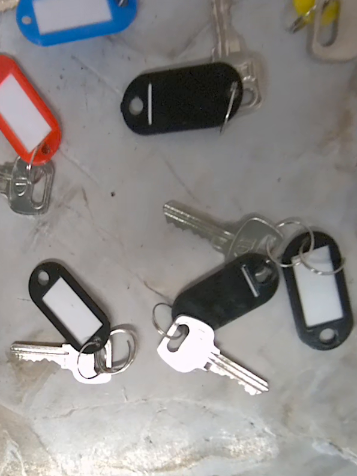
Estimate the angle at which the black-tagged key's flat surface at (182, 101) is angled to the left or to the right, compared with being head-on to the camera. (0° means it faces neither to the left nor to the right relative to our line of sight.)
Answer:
6 degrees to the left
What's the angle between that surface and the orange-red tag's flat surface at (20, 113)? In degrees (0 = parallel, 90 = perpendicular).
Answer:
6 degrees
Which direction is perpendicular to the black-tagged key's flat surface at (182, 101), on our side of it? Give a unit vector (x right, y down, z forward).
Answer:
(-0.09, -0.04, -0.99)
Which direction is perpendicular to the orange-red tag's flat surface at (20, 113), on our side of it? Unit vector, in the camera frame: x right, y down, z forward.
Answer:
(0.00, -0.07, -1.00)
